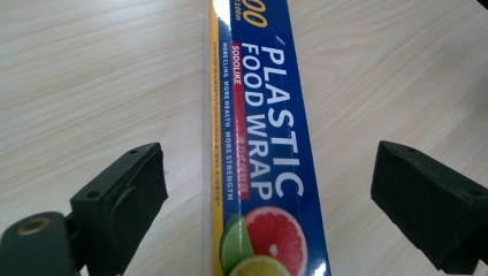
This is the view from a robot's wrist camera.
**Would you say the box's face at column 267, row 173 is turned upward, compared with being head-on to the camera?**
Yes.

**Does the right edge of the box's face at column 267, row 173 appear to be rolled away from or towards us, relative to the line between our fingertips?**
Away.

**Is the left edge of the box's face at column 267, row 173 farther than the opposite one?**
No.

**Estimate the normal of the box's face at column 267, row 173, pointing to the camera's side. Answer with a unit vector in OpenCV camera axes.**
x=0.22, y=-0.36, z=-0.91

